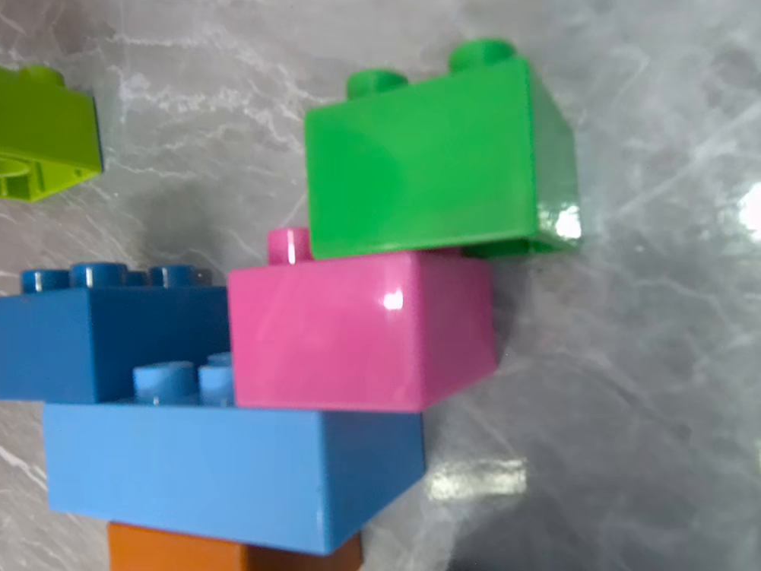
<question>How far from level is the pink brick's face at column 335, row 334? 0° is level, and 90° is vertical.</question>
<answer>2 deg</answer>
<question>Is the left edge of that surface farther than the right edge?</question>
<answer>Yes</answer>
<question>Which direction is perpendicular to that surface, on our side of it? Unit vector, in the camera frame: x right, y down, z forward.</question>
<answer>[-0.48, 0.00, -0.88]</answer>
